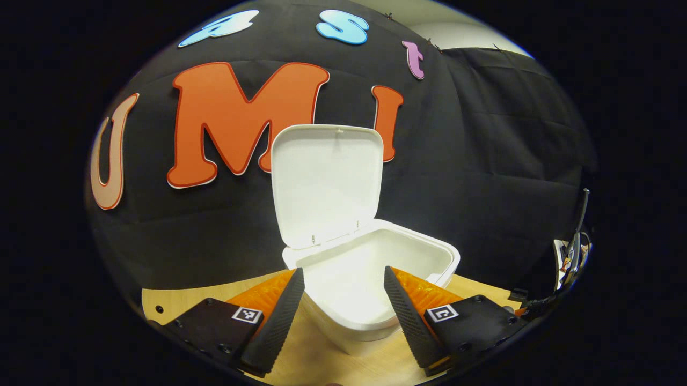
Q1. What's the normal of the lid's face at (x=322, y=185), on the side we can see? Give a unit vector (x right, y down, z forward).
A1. x=0.58, y=0.24, z=-0.78

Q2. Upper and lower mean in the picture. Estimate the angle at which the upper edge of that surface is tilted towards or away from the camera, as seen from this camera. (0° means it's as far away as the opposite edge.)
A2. 13 deg towards

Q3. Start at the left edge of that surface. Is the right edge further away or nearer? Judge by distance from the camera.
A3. further away

